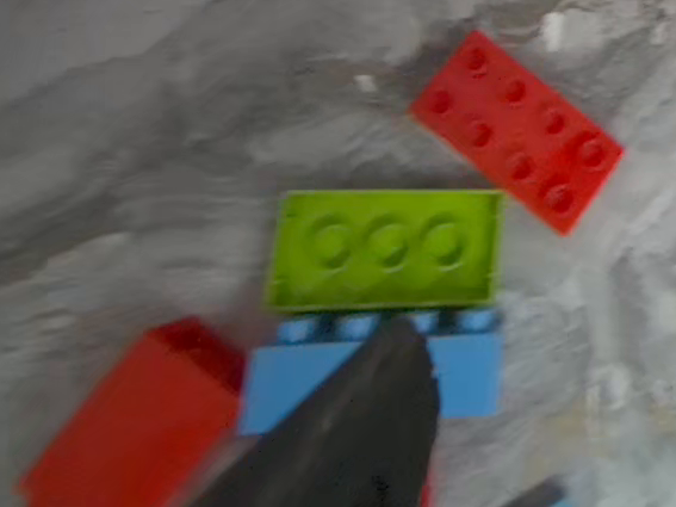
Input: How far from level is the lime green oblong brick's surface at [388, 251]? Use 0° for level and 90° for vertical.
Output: 4°
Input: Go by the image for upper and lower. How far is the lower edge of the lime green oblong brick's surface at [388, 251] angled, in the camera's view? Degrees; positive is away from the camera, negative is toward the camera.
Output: 3
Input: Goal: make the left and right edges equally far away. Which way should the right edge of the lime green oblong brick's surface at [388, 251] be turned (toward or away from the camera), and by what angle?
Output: turn it 6° away from the camera
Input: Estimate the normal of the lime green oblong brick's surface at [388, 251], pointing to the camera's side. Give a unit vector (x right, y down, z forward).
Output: x=-0.15, y=0.05, z=-0.99
